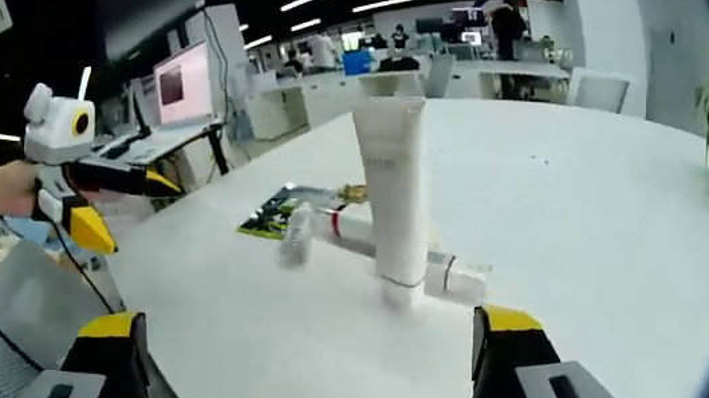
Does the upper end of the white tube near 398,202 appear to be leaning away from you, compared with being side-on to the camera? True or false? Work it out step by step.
Ends: upper 384,98; lower 403,307
Axis, lower to upper (right, down, forward): (-0.15, -0.90, -0.42)
Result: False.

